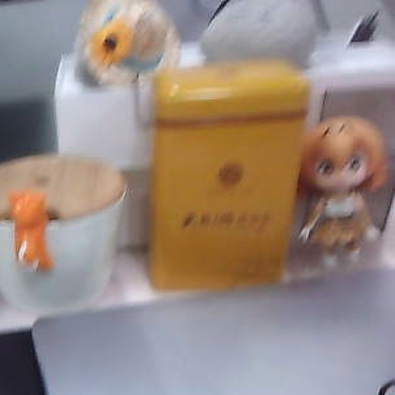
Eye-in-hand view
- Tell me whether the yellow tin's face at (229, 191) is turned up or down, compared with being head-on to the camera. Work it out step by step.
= Normal (right, down, forward): [0.13, 0.38, -0.92]
Result: down
